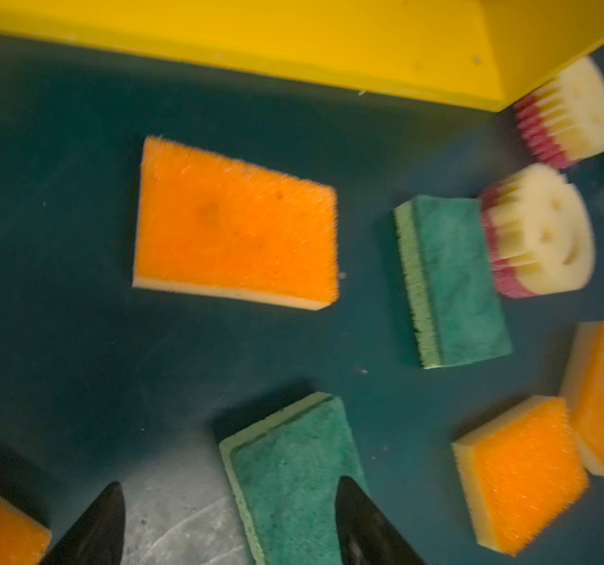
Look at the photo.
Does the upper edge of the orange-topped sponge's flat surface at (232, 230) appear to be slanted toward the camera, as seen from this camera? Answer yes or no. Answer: No.
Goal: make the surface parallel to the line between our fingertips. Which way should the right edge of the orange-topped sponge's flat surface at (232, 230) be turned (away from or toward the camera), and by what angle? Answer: Turn it 20° toward the camera.
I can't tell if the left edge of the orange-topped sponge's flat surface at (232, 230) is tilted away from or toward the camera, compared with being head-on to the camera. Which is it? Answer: Toward the camera.
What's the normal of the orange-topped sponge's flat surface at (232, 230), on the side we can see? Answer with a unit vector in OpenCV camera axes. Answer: x=0.56, y=-0.22, z=-0.80
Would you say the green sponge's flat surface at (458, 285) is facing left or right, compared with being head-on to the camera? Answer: Right.
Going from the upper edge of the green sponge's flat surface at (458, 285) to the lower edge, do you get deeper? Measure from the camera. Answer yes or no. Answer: No.
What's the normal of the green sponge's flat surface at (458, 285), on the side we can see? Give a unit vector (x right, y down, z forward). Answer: x=0.53, y=-0.22, z=-0.82
